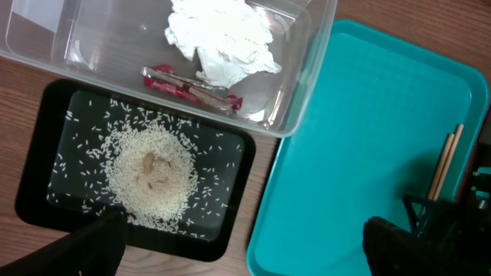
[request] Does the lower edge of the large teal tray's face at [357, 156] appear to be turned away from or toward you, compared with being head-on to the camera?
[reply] away from me
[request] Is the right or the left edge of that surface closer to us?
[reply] the left edge
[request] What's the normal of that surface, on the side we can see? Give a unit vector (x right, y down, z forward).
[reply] [0.11, 0.08, -0.99]
